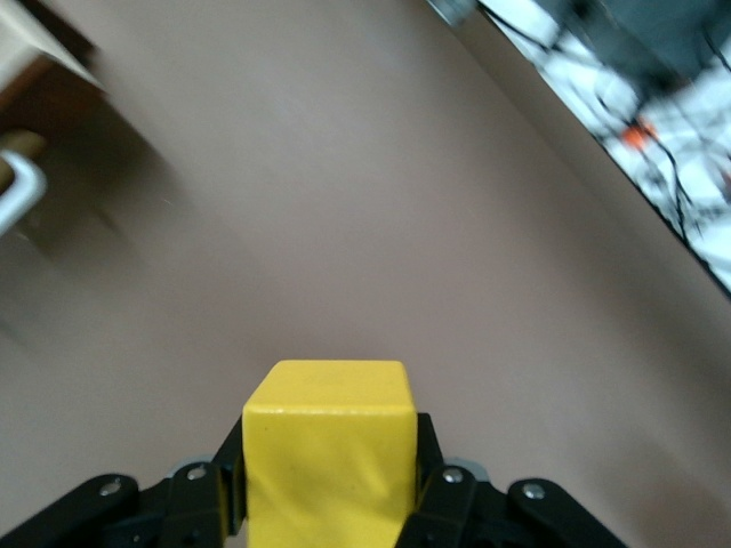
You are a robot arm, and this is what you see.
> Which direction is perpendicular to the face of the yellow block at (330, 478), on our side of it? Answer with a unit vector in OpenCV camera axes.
x=0.02, y=0.04, z=-1.00
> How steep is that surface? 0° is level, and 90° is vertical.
1°
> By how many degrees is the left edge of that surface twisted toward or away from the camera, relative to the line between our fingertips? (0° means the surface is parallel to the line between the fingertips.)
Toward by 1°
